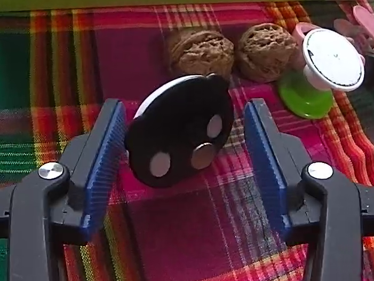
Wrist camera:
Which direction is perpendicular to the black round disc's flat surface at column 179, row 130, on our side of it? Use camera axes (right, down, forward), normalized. x=0.51, y=0.43, z=-0.74
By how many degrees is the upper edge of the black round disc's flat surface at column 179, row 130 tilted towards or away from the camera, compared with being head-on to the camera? 28° towards
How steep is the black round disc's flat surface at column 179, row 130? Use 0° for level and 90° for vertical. 47°
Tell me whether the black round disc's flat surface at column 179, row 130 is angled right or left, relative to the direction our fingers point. right
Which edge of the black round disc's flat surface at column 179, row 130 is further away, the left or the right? right
